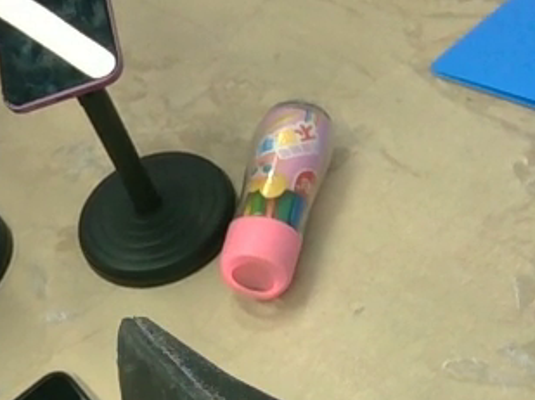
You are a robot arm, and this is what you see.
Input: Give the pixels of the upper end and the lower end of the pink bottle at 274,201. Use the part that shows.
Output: 306,102 and 243,295
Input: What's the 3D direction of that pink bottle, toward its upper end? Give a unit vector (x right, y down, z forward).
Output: [0.24, -0.80, 0.55]
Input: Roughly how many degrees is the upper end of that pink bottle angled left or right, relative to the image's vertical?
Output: 18° right.
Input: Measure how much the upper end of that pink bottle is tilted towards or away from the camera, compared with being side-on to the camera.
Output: 34° away.
